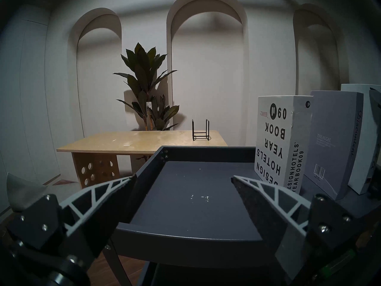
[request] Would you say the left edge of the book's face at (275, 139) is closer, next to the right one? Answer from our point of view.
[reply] No.
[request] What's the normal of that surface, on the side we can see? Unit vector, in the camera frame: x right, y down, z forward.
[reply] (-1.00, 0.05, 0.02)
